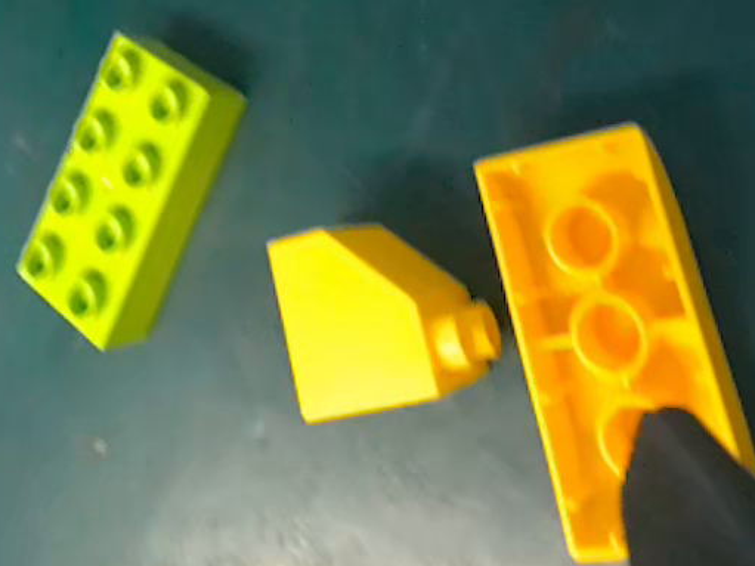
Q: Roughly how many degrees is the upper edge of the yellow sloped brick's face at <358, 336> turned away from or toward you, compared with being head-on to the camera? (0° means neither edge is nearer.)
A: 7 degrees toward
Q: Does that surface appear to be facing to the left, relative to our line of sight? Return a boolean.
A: True
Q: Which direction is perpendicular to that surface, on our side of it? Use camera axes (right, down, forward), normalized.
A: x=-0.36, y=0.07, z=-0.93
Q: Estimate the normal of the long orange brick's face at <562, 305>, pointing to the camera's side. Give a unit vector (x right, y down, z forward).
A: x=-0.33, y=0.04, z=-0.94
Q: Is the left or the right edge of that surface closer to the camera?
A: Right
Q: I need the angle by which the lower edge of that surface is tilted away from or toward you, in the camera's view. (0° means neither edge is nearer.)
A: 3 degrees away
